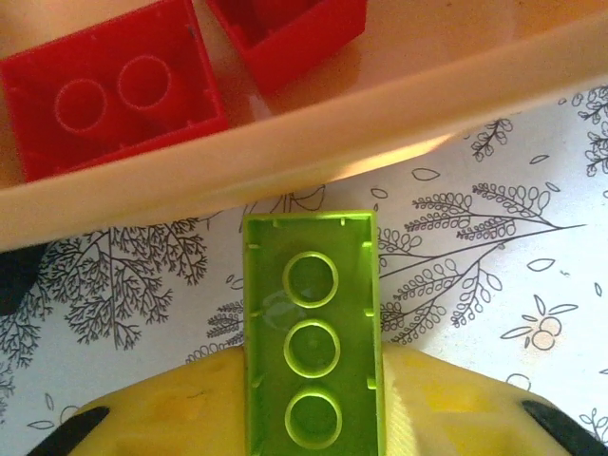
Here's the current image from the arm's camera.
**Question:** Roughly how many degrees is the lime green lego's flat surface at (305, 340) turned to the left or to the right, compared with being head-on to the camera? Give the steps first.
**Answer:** Normal (right, down, forward): [-0.14, -0.13, -0.98]
Result: Left by 8 degrees

